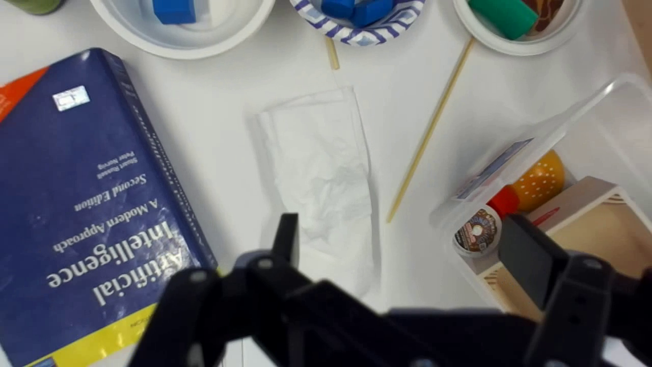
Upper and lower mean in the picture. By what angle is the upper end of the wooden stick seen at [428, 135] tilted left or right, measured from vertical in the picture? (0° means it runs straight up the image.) 25° right
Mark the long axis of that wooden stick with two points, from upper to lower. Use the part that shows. [473, 37] and [387, 223]
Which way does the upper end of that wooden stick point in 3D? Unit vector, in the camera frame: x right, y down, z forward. x=0.41, y=-0.91, z=-0.05
